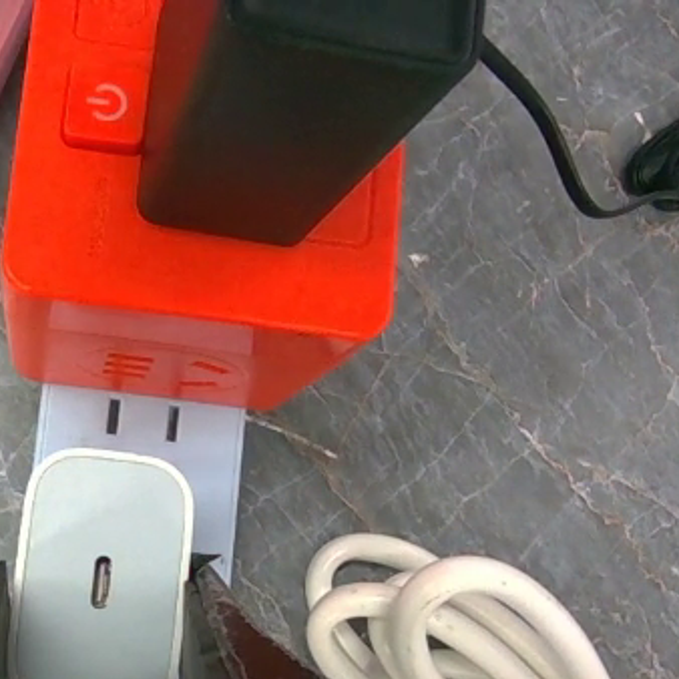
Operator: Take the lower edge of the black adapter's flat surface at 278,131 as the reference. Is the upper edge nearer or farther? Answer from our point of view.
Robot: nearer
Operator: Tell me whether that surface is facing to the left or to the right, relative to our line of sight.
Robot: to the left
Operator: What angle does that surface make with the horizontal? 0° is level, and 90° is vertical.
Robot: 89 degrees
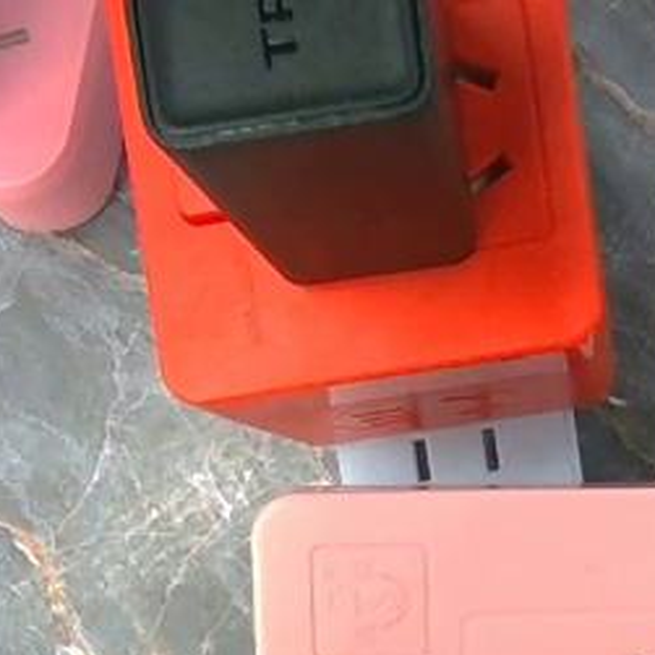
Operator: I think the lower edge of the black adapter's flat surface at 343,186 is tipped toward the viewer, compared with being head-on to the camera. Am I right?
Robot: nope
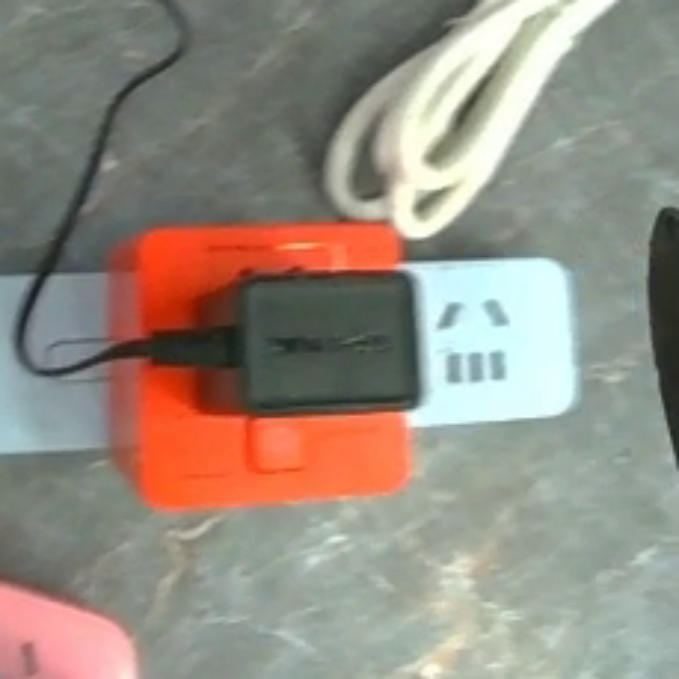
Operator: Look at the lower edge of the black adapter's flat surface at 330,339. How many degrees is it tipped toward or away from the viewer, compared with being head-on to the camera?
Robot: toward the viewer by 2 degrees
